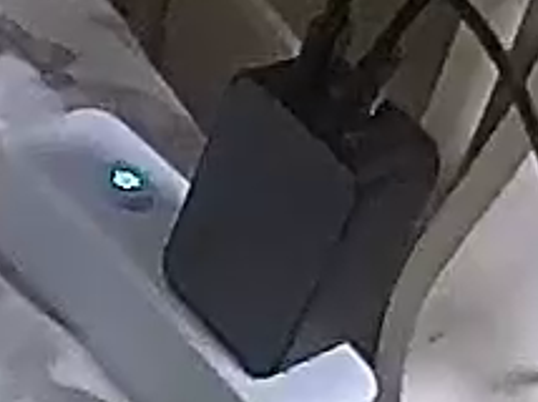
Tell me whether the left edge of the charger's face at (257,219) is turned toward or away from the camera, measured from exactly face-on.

away from the camera

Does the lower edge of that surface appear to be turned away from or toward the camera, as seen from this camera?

away from the camera

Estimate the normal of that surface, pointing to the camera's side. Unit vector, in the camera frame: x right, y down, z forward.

[-0.61, 0.25, -0.75]

